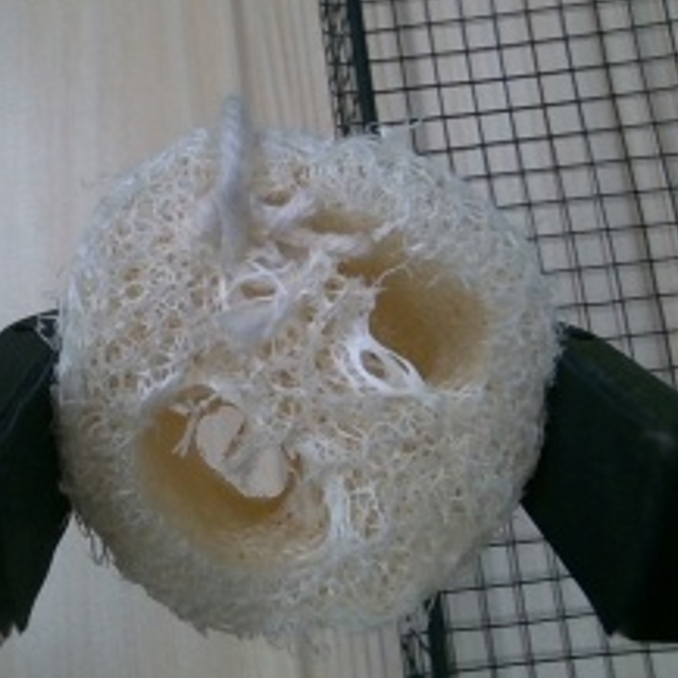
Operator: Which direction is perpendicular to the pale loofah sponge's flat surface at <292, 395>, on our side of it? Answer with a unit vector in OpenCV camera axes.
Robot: x=0.17, y=0.15, z=-0.98
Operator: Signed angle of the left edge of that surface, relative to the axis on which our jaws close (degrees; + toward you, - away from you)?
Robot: 0
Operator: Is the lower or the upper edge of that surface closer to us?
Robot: upper
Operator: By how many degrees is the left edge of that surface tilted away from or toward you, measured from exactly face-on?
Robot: toward by 6 degrees
